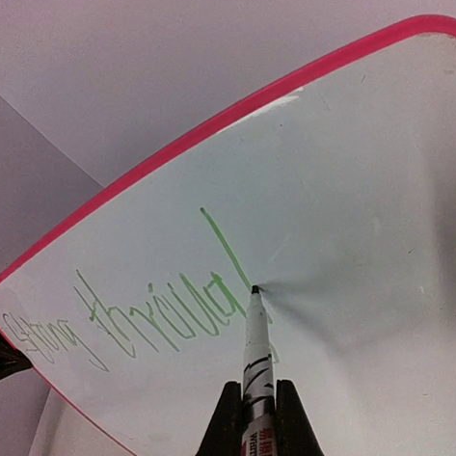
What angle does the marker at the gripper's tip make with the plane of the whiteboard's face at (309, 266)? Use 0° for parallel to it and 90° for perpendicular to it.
70 degrees.
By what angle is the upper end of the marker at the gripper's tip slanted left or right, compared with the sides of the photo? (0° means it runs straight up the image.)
0 degrees.
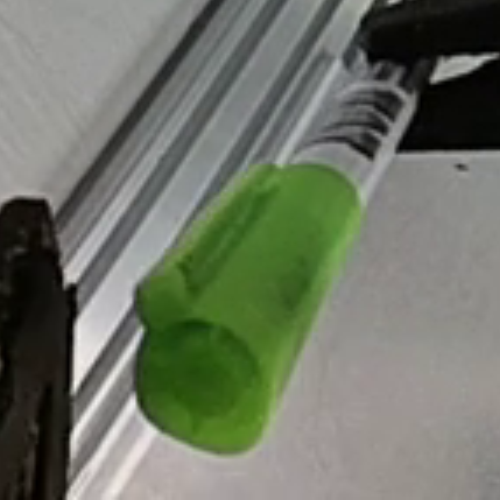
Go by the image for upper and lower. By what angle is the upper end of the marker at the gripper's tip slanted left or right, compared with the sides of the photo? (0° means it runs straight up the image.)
33 degrees right.
